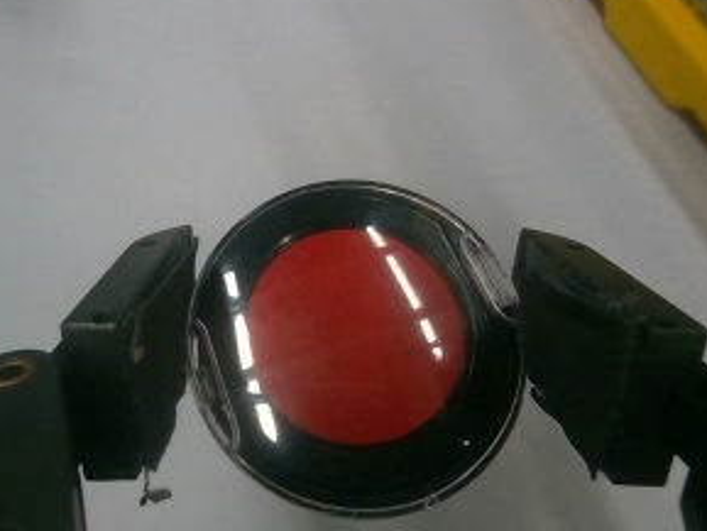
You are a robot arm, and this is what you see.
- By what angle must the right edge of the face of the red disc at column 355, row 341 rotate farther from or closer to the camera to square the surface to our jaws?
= 0°
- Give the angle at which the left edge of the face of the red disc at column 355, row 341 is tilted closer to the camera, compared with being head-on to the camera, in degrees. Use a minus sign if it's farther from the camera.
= 6
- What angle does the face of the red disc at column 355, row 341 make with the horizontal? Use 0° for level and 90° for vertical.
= 3°
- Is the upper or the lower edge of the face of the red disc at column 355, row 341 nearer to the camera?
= the lower edge
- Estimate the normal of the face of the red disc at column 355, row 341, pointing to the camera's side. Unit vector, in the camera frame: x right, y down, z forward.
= (0.10, -0.39, -0.92)
